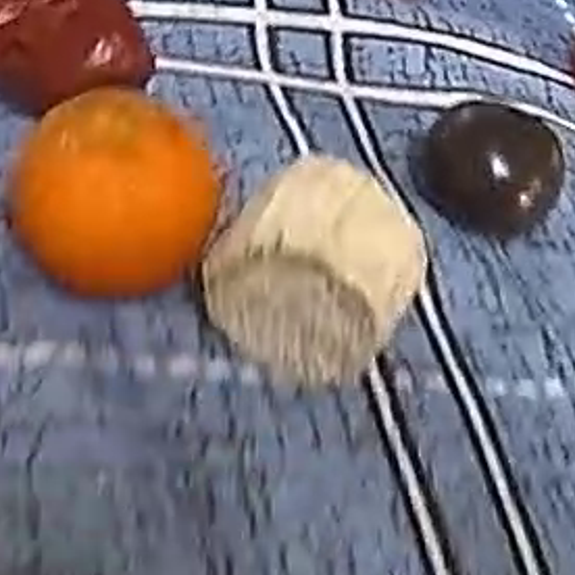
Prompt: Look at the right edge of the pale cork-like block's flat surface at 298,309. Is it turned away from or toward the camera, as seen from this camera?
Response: Toward

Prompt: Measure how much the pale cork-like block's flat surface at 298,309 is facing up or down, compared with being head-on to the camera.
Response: Down by 44°

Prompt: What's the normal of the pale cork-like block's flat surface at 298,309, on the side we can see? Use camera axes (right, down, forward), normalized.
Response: [-0.33, 0.65, -0.68]

